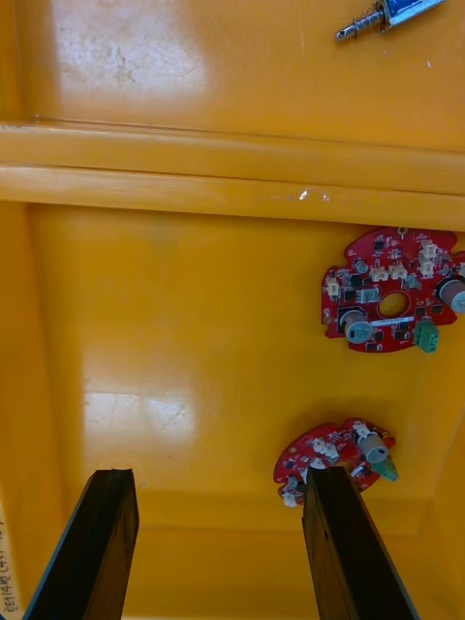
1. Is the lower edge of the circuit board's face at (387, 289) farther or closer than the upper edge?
farther
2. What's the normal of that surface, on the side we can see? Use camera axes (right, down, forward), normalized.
x=0.06, y=0.51, z=-0.86
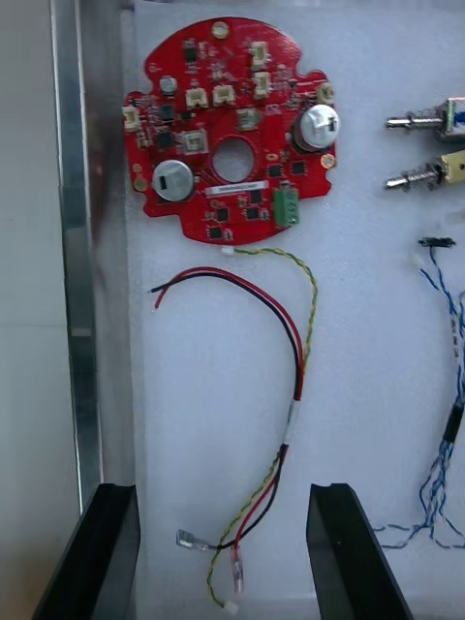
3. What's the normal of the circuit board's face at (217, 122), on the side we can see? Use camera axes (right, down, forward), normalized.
x=0.08, y=0.31, z=-0.95
